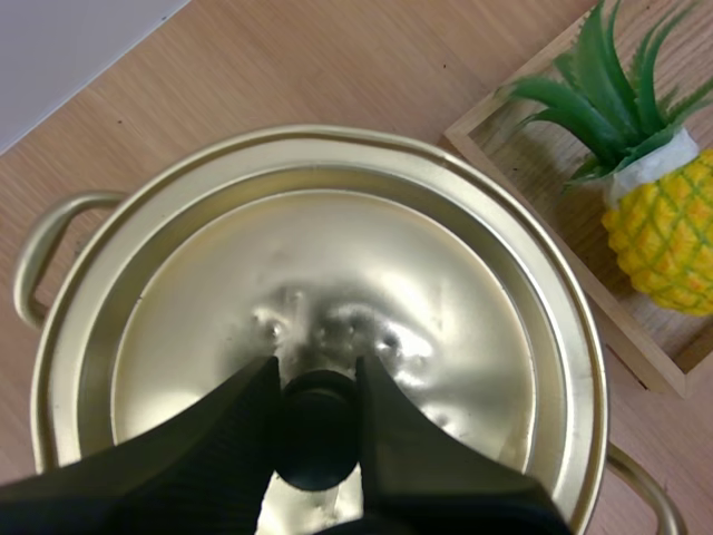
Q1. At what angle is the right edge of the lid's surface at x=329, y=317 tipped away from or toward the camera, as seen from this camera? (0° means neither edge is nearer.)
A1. 4 deg toward the camera

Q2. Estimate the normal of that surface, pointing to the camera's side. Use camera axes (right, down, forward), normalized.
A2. x=0.00, y=-0.01, z=-1.00

